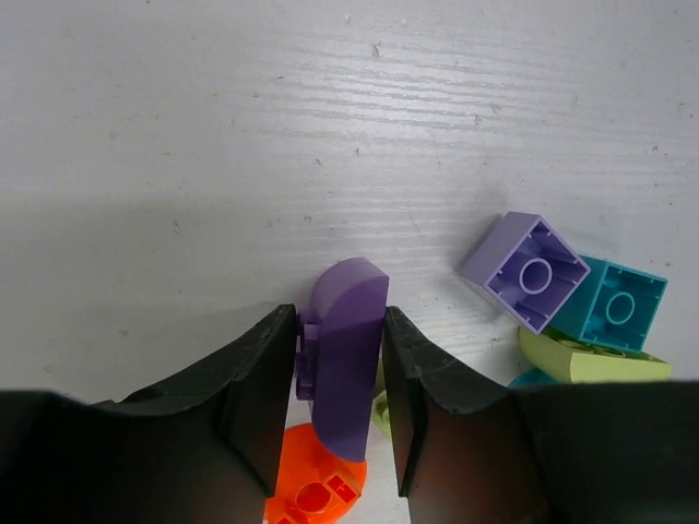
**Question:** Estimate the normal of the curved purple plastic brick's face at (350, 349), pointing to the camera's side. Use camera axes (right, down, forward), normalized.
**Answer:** [0.18, 0.14, -0.97]

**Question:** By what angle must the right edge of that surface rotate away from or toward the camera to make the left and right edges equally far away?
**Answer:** turn it 11° toward the camera

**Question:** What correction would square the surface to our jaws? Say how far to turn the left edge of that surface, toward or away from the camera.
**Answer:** turn it 11° away from the camera

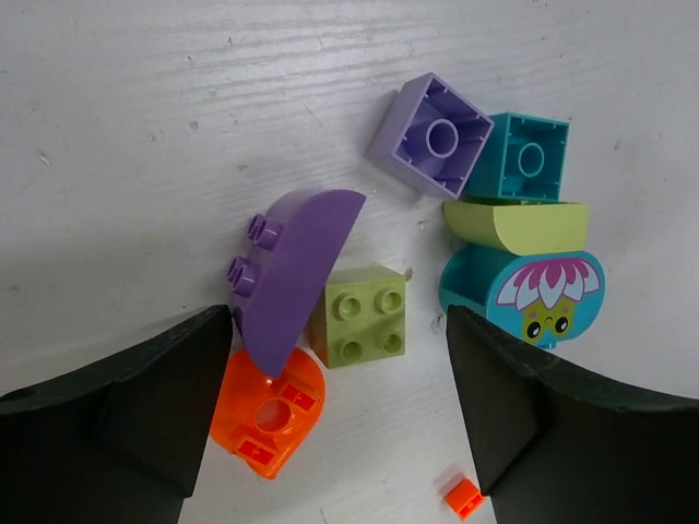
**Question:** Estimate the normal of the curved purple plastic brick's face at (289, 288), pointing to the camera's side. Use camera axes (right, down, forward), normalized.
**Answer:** [0.28, 0.25, -0.93]

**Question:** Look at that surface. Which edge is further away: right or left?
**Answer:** right

